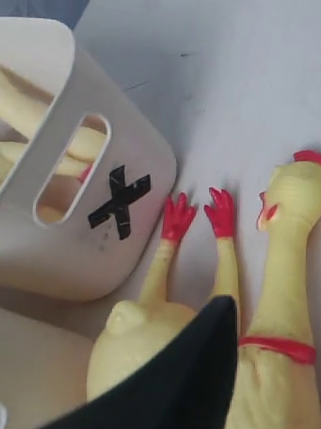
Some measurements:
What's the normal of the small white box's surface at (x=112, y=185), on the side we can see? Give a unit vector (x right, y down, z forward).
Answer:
x=0.77, y=0.22, z=-0.60
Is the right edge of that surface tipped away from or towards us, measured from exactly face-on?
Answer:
Away.
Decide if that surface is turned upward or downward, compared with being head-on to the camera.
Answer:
Down.
